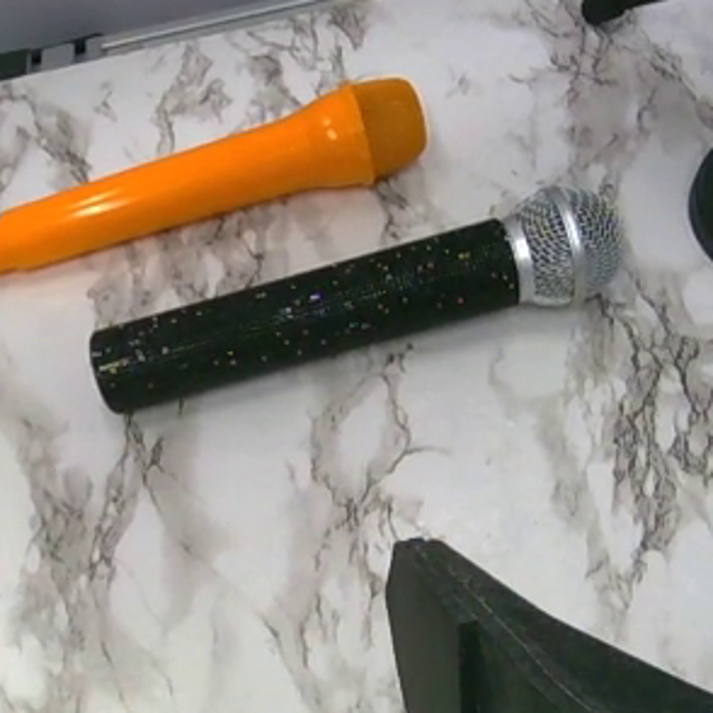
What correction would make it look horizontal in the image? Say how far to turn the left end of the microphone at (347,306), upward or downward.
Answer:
Turn it upward by 16°
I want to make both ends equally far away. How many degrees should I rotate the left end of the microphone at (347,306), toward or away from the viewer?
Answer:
Turn it away from the viewer by 2°
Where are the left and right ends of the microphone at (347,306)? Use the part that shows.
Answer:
(95,378) and (621,228)
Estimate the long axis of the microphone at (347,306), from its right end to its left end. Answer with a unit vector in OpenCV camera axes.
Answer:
[-0.96, 0.27, -0.02]
